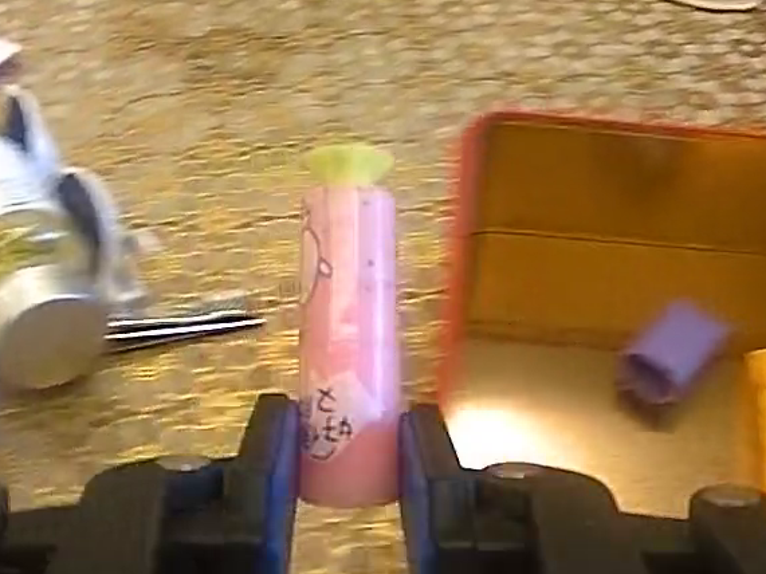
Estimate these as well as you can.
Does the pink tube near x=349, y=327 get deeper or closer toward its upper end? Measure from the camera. Deeper.
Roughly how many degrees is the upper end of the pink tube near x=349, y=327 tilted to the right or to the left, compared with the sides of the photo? To the right by 1 degree.
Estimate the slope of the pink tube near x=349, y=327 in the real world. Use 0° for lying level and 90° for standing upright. 29 degrees.
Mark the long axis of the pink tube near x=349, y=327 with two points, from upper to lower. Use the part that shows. x=351, y=146 and x=348, y=507
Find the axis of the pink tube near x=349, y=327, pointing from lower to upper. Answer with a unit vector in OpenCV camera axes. x=0.00, y=-0.96, z=0.28
